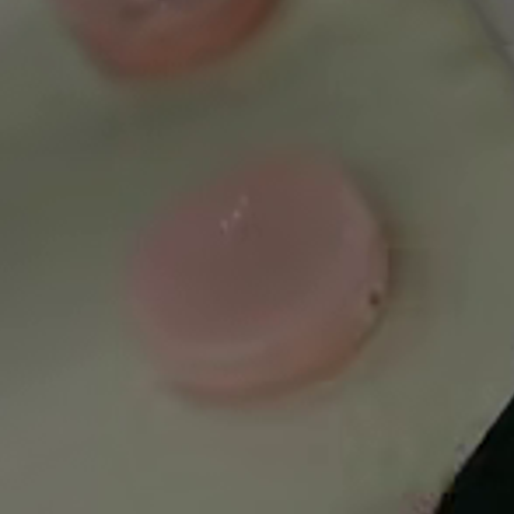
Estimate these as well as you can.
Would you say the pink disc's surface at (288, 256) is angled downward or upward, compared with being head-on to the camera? upward
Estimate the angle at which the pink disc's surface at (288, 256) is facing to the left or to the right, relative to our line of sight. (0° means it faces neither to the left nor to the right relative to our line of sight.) to the left by 26°
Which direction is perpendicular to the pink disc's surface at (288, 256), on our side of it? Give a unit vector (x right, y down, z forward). (-0.39, -0.52, -0.76)
